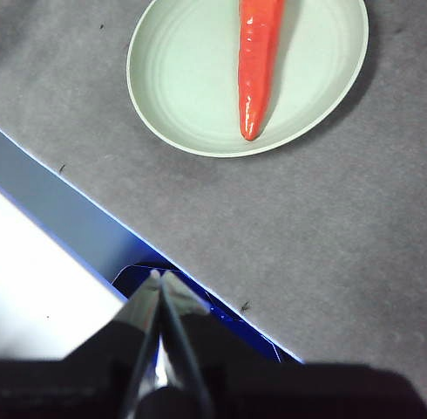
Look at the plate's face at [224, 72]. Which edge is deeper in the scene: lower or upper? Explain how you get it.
Normal (right, down, forward): (-0.22, -0.24, -0.94)
Result: upper
